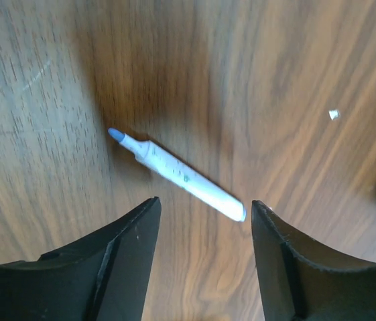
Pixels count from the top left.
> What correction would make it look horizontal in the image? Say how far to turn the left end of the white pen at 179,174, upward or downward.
Turn it down by 33°.
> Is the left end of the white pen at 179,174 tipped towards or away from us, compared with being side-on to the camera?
Towards.
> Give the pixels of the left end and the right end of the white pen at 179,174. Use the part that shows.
109,128 and 246,216
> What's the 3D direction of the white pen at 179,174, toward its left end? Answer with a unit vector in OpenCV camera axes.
(-0.70, -0.50, -0.52)
